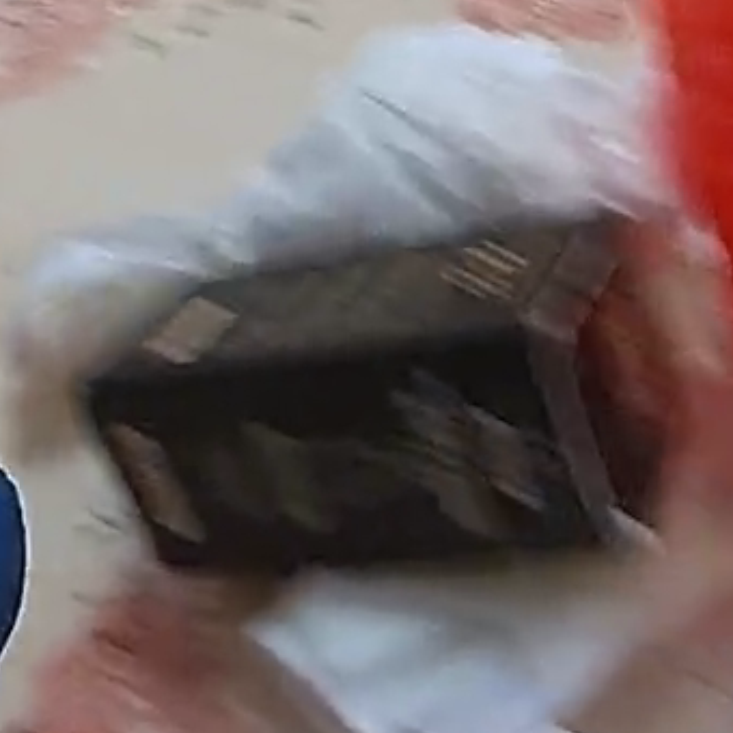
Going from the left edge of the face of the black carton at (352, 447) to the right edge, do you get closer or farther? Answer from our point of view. Closer.
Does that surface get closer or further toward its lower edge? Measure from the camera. Further.
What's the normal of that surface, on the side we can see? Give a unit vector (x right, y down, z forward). (-0.39, 0.49, -0.78)
